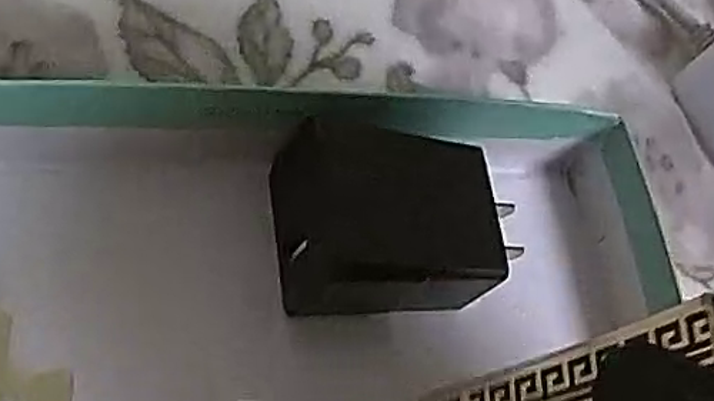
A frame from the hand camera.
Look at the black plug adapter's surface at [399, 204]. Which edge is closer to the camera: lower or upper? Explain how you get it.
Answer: Normal (right, down, forward): [0.46, -0.41, -0.79]
Result: lower
